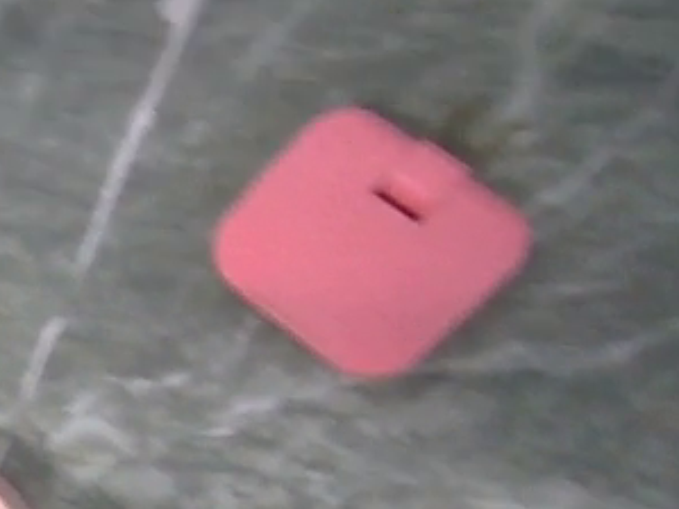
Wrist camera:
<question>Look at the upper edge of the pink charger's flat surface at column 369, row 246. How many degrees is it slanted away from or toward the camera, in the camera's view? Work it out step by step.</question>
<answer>Normal (right, down, forward): x=0.08, y=-0.17, z=-0.98
Result: Away from the camera by 10 degrees</answer>
